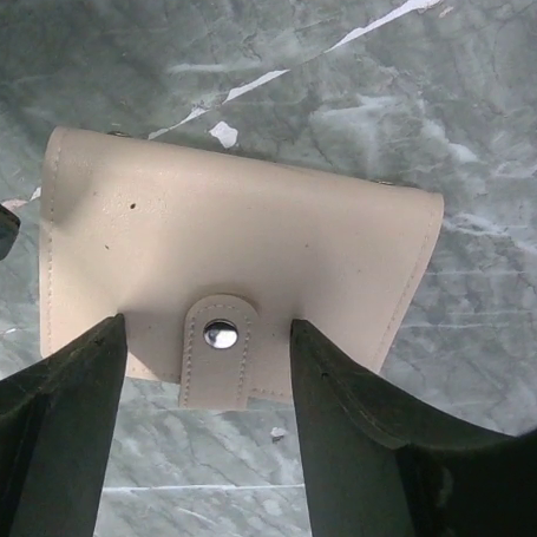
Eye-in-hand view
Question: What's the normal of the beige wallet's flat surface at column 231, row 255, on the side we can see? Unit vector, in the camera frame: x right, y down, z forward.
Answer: x=0.04, y=0.43, z=-0.90

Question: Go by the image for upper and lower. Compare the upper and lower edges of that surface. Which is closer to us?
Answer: The upper edge

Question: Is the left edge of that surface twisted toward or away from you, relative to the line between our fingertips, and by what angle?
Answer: Away from me by 2 deg

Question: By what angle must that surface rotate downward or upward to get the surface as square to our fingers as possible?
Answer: Turn it downward by 25 deg

